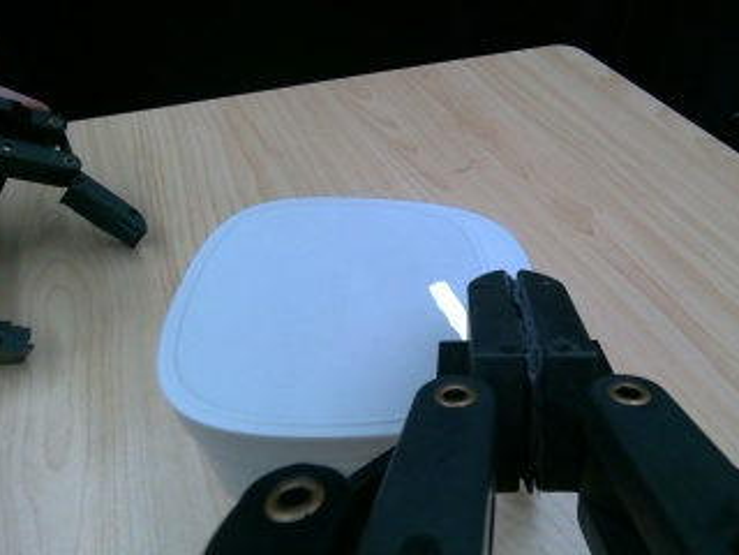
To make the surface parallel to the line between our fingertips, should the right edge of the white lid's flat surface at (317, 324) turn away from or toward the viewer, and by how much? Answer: Turn it toward the viewer by 8 degrees.
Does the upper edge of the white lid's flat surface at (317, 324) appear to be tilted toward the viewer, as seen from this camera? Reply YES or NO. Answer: NO
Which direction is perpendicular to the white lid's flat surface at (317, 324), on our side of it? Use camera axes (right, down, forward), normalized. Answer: (-0.01, -0.67, -0.74)
